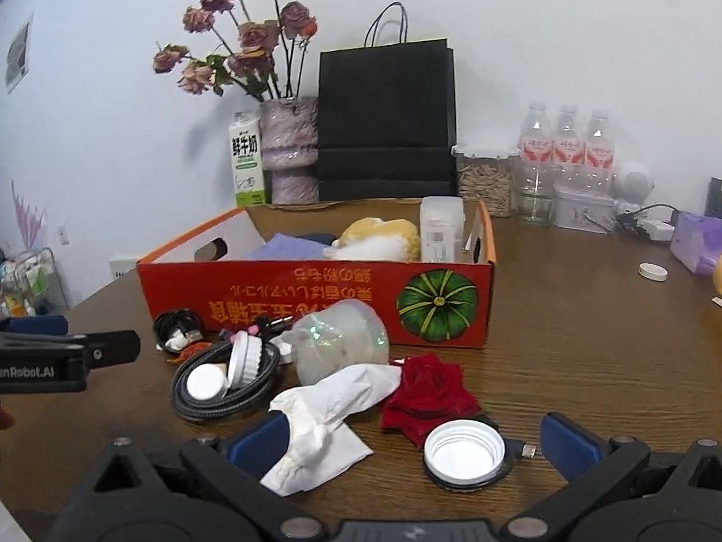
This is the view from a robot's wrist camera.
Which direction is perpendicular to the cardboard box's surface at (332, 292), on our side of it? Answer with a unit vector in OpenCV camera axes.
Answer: (-0.23, 0.41, -0.88)
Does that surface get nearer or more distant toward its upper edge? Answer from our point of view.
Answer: nearer
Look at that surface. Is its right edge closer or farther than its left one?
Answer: closer
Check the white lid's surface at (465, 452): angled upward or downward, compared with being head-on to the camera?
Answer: upward
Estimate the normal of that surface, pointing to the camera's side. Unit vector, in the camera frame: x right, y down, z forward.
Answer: (-0.12, -0.87, -0.48)
